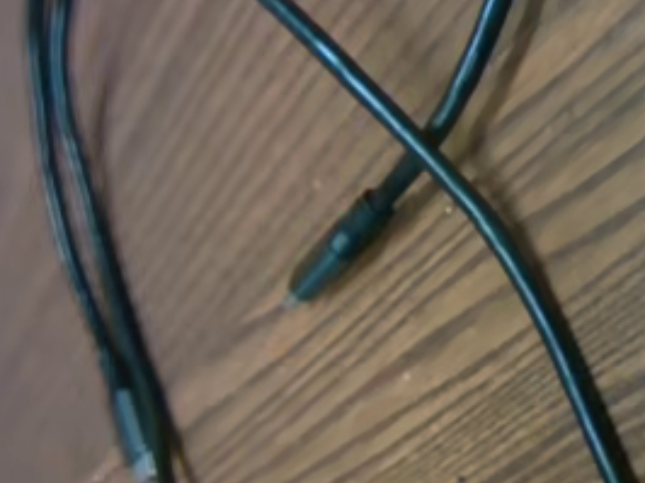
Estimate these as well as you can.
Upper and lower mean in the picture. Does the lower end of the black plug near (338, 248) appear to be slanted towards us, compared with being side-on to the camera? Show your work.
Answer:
Ends: lower (288, 301); upper (386, 198)
Axis, upper to lower (right, down, forward): (-0.50, 0.59, 0.63)
Result: Nope
